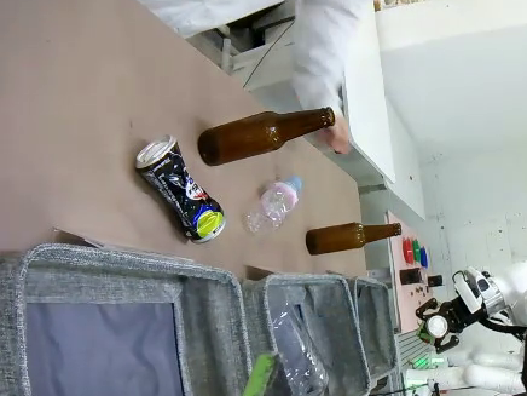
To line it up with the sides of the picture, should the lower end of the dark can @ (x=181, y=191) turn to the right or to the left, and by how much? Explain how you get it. Ends: lower (x=216, y=235); upper (x=146, y=146)
Result: Turn it 38° left
